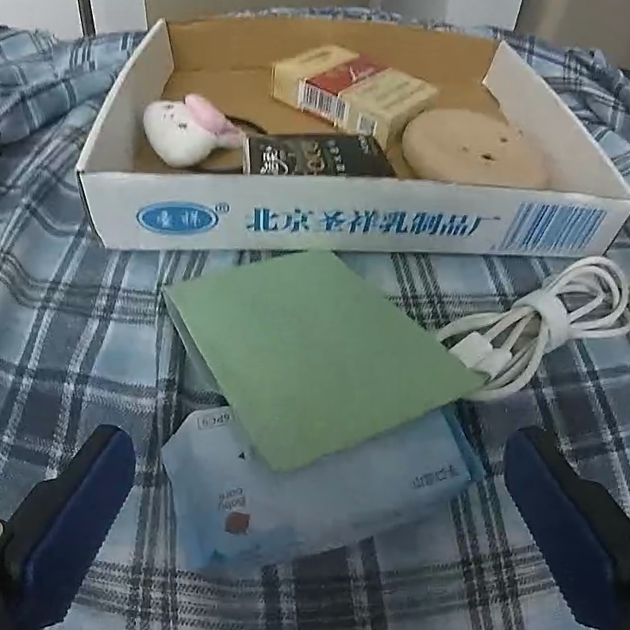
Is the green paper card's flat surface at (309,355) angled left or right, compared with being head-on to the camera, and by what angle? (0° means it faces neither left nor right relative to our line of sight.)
right by 6°
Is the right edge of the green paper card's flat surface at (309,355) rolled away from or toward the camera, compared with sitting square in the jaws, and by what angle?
away by 4°
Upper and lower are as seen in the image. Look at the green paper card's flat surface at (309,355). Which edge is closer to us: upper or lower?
lower
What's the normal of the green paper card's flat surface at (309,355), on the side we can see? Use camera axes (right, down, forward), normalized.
x=0.08, y=-0.81, z=-0.58
